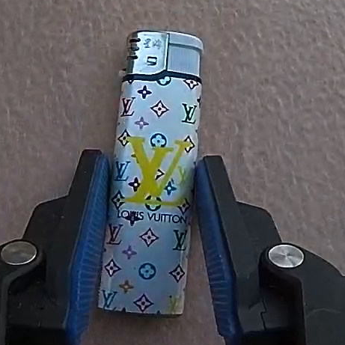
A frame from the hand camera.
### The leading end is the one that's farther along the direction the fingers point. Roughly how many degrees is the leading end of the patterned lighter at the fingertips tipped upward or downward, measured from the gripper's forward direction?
up by 50 deg

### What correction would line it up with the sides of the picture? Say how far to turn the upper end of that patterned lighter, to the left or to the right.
turn it left by 5 deg

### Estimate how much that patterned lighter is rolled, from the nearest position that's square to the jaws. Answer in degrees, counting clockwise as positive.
6

